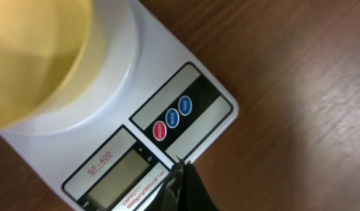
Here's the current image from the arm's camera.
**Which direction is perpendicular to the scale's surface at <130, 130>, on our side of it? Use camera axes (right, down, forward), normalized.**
[0.04, -0.02, -1.00]

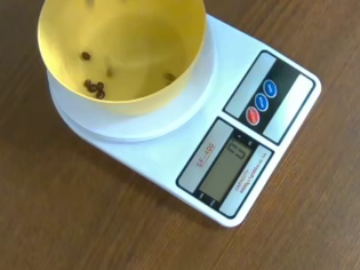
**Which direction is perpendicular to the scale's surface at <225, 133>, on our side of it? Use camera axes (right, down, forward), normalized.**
[0.00, -0.33, -0.94]

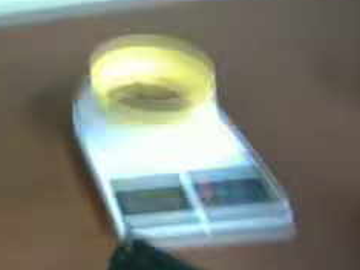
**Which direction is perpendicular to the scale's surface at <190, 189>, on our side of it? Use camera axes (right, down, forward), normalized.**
[0.22, -0.66, -0.72]

